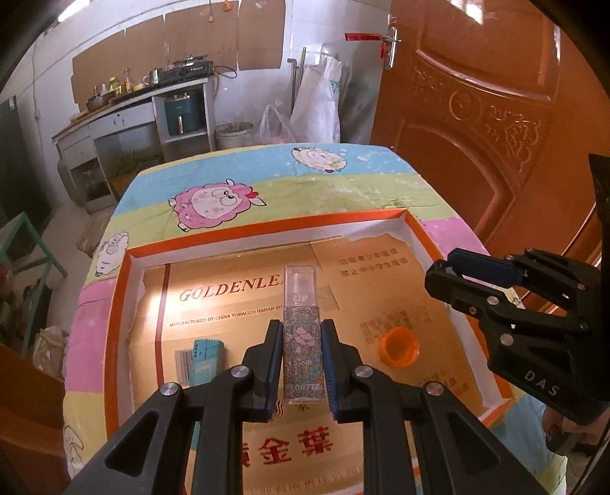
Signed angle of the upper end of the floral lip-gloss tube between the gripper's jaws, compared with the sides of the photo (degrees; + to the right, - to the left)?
-2

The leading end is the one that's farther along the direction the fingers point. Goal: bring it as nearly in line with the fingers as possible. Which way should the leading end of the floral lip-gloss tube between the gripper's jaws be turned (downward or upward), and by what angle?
Turn it down by 41 degrees.

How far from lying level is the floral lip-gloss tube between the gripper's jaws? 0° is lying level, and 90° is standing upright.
7 degrees.

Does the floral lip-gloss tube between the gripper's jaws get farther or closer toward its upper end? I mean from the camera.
Farther.

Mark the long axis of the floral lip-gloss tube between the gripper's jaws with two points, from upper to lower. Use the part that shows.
column 299, row 265 and column 303, row 403

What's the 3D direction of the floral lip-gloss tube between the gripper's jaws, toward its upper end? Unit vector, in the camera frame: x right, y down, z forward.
(-0.04, -0.79, 0.62)

